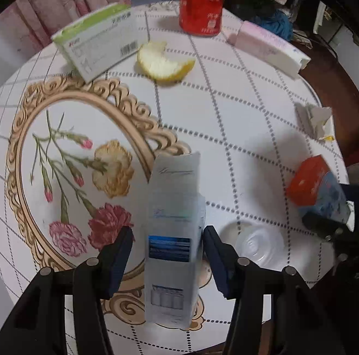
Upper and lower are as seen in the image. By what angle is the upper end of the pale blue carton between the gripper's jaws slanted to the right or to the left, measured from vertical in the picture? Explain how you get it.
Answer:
Ends: upper x=178, y=151; lower x=167, y=329
Result: 3° right.
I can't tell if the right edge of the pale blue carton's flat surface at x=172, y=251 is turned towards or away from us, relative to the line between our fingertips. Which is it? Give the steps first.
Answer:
Normal (right, down, forward): x=-0.17, y=-0.15, z=-0.97
Line between the fingertips: x=1.00, y=0.01, z=0.09
Result: Towards.
